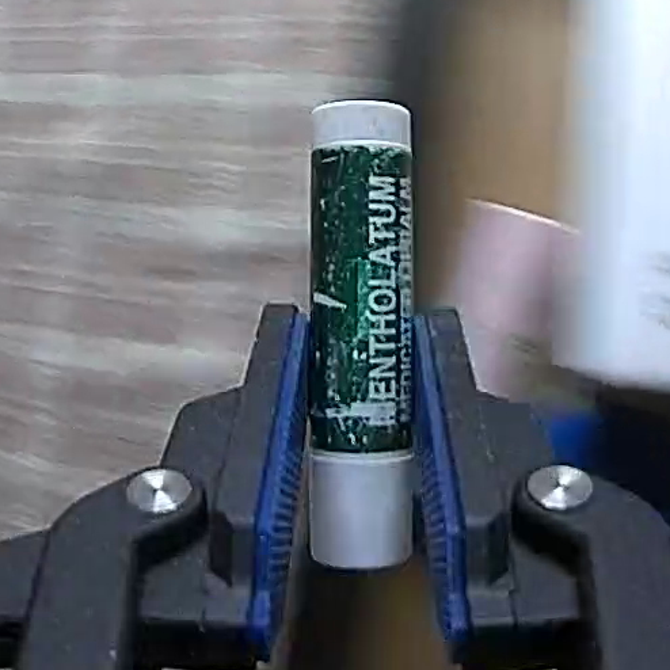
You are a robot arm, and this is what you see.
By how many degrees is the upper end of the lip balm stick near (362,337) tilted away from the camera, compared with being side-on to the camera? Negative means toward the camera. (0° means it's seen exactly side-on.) -7
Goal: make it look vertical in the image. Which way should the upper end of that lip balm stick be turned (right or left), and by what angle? turn it 1 deg left
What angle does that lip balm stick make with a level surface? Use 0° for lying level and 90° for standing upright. 9 deg
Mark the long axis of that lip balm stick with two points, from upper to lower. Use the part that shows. (364,99) and (359,573)
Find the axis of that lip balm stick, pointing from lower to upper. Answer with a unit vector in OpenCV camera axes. x=0.01, y=-0.99, z=-0.10
